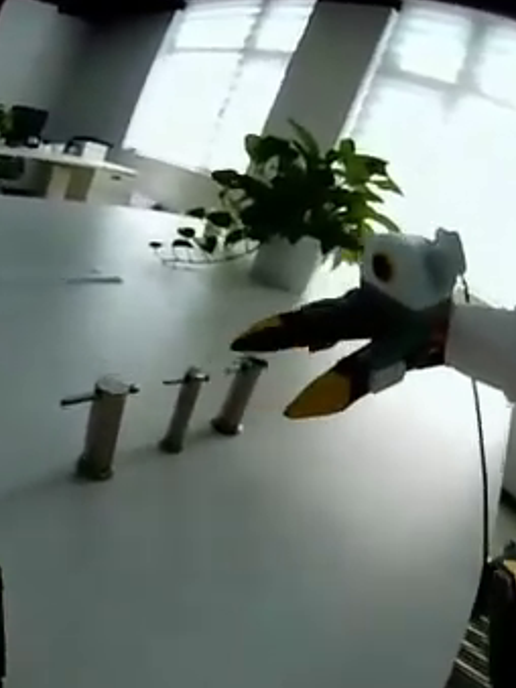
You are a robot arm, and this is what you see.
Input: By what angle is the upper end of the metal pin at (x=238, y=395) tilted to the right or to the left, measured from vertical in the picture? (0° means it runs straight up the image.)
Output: 21° right.
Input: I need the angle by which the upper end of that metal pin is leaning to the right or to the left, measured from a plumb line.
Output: 1° left.
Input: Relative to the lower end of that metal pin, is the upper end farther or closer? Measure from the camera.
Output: Closer.
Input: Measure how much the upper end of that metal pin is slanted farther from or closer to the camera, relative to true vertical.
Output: 8° farther.
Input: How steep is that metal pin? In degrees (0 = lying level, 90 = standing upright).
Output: 82°.
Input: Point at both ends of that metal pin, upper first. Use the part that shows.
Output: (x=253, y=356) and (x=223, y=434)
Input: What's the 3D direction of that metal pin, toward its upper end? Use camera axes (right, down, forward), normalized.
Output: (0.35, -0.91, -0.21)
